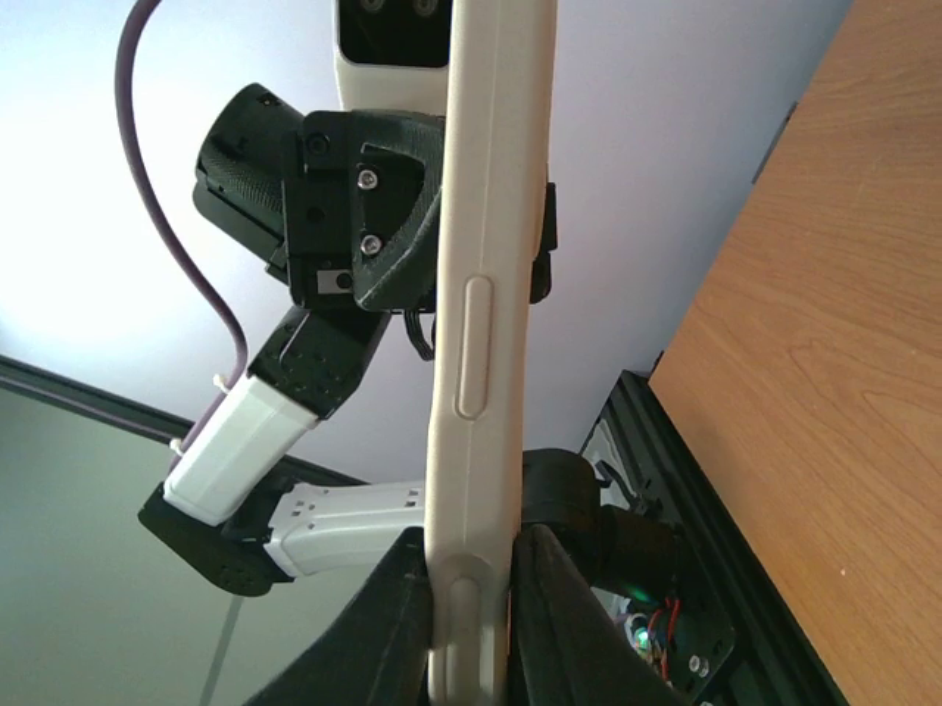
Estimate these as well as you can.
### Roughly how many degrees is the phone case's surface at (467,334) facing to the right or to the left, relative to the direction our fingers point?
3 degrees right.

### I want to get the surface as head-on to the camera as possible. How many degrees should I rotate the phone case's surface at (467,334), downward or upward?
Turn it 4 degrees up.

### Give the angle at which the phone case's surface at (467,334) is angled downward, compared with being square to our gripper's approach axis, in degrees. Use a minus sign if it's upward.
-22

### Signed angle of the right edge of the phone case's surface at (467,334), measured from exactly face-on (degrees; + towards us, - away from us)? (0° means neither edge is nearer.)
-1

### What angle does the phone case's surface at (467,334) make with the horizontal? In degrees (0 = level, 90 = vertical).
89 degrees.

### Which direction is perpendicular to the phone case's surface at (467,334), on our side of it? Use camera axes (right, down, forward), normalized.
(0.03, 0.10, -0.99)

